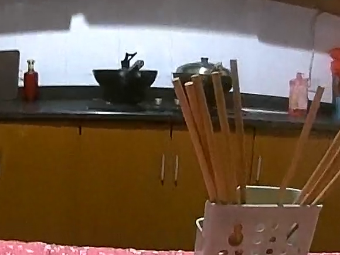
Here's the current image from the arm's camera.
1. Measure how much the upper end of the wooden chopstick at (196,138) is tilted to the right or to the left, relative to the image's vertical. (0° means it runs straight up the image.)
Left by 18°
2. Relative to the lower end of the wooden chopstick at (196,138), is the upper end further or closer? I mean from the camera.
Closer
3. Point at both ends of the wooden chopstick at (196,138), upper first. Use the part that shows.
(175,76) and (214,201)
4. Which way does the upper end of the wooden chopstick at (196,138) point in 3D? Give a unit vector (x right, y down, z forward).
x=-0.31, y=-0.90, z=-0.31
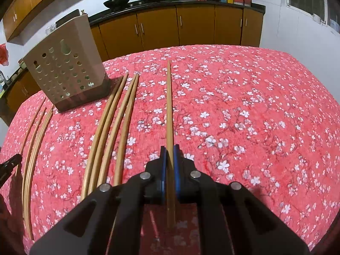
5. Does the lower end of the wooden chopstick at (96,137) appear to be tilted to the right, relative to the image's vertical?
No
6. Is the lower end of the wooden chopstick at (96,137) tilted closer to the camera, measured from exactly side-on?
Yes
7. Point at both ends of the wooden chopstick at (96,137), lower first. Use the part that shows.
(83,201) and (121,76)
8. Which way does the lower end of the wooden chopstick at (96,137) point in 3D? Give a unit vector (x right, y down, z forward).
x=0.01, y=0.81, z=-0.58
